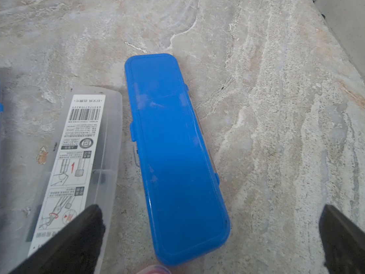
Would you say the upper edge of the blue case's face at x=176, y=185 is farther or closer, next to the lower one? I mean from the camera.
Farther
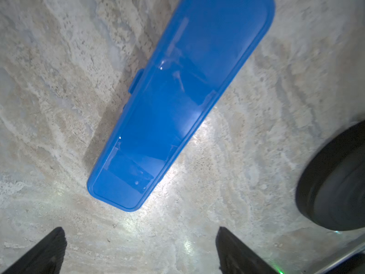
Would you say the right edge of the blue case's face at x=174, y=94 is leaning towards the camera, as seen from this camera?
No
